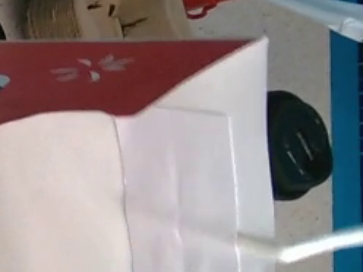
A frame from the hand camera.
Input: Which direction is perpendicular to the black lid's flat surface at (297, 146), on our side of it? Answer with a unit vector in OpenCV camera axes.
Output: x=0.73, y=-0.08, z=-0.67
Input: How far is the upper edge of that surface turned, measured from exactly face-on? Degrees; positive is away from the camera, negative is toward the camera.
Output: 7
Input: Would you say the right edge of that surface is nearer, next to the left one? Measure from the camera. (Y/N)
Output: N
